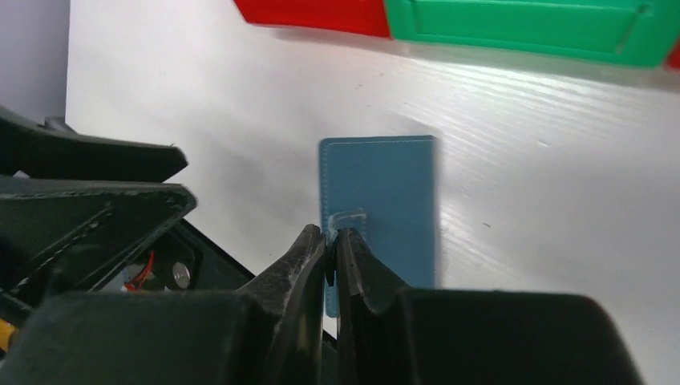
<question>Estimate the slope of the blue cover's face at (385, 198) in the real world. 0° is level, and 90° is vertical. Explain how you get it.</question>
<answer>Normal (right, down, forward): x=0.52, y=0.01, z=-0.85
Up: x=-0.53, y=0.14, z=-0.84
Result: 64°</answer>
